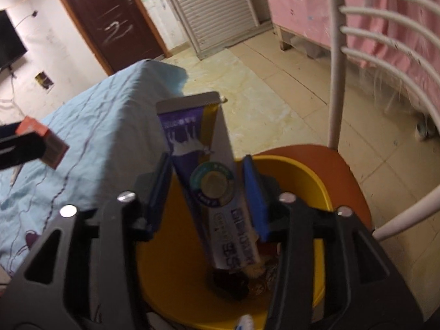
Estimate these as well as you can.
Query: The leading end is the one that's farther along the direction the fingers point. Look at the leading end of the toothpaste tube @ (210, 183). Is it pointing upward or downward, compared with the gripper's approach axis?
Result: Up.
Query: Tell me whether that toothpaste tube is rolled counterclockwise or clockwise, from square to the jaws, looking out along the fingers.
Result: CCW.
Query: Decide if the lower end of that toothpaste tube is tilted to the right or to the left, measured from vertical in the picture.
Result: Right.
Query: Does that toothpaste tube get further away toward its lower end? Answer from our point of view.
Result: Yep.
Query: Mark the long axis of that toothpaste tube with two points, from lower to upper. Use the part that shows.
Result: (237, 269) and (184, 94)
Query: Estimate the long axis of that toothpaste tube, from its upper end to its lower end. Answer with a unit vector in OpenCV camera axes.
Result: x=0.27, y=0.95, z=0.16
